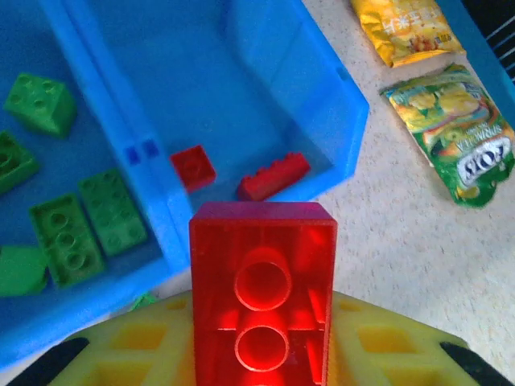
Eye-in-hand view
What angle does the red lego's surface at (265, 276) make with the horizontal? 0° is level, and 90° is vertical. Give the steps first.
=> Normal (right, down, forward): (0.03, 0.08, -1.00)
Up: (0.27, -0.27, -0.92)
Result: 25°
